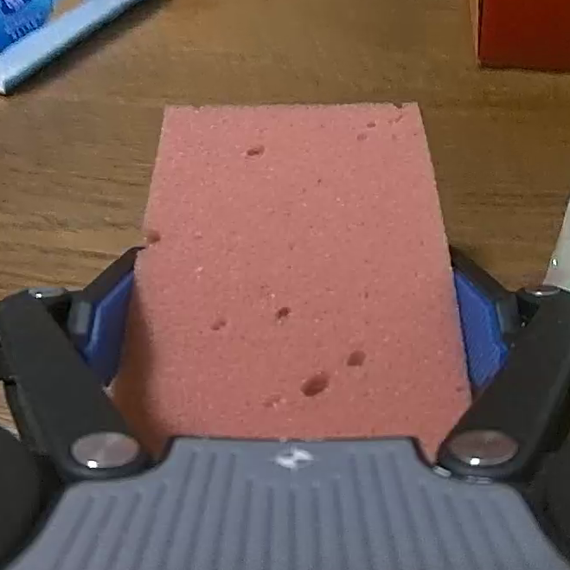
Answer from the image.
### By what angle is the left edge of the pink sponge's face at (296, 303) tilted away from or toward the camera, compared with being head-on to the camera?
2° away

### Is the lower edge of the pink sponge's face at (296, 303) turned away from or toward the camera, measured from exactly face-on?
toward

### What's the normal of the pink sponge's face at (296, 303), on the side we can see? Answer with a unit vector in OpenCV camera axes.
(-0.04, -0.51, -0.86)

